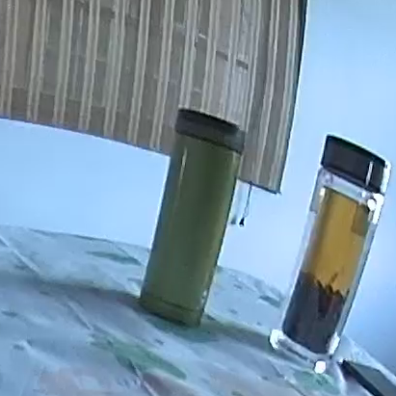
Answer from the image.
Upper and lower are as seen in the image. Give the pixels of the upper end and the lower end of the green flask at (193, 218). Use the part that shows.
(213, 116) and (167, 320)
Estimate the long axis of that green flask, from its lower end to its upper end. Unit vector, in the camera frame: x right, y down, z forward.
(0.27, -0.96, -0.04)
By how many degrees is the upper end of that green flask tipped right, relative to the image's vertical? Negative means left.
13
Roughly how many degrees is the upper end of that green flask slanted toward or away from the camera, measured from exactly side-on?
4° toward
